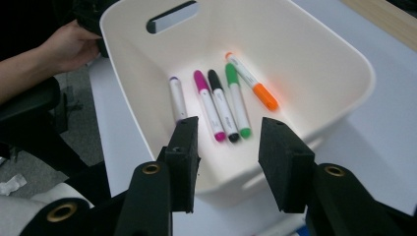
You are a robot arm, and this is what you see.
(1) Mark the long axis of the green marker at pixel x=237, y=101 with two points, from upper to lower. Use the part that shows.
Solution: x=228, y=63 and x=246, y=138
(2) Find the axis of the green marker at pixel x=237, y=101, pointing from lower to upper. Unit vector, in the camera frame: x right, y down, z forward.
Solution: [-0.13, -0.87, 0.48]
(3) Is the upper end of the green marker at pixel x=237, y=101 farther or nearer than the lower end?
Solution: farther
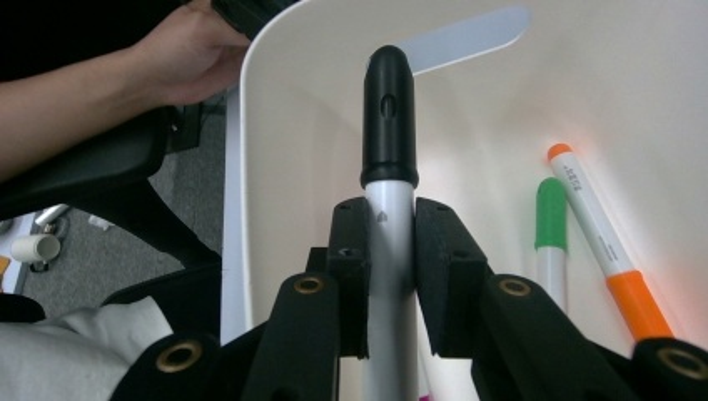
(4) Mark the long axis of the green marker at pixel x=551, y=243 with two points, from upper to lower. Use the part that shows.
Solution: x=548, y=178 and x=554, y=310
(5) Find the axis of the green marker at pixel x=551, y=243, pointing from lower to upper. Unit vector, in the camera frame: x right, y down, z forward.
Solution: [0.15, -0.92, 0.36]
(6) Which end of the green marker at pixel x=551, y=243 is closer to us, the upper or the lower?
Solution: the lower end
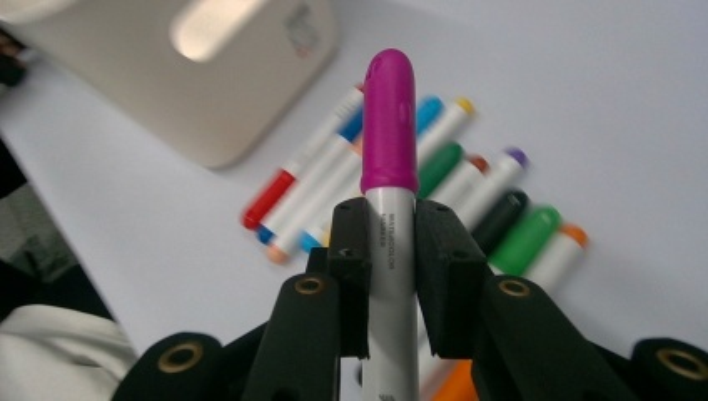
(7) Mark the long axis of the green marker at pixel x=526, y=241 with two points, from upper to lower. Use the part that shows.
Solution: x=554, y=209 and x=499, y=272
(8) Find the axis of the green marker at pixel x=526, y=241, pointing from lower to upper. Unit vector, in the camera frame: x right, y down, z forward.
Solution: [0.70, -0.69, 0.17]
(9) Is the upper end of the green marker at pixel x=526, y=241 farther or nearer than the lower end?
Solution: farther
